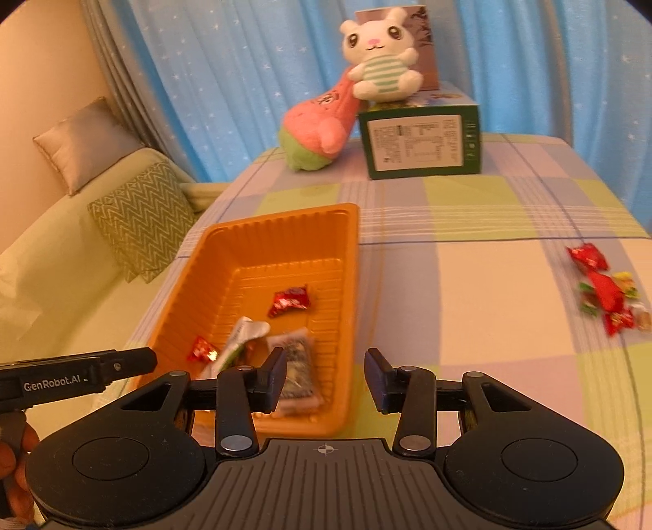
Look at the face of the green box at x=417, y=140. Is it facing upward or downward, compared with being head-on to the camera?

downward

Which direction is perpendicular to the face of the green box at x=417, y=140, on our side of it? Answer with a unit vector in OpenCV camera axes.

[-0.18, 0.65, -0.74]

